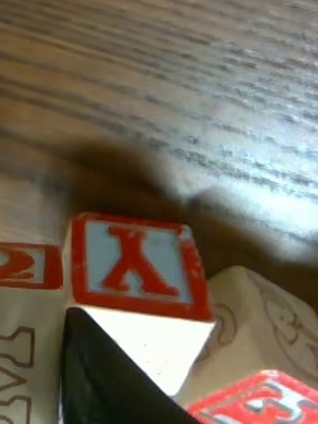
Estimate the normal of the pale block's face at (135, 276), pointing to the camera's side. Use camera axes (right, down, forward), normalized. [0.26, -0.72, -0.64]
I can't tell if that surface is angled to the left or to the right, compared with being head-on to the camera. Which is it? To the right
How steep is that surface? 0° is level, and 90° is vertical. 89 degrees
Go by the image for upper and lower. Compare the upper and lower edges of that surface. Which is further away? The upper edge
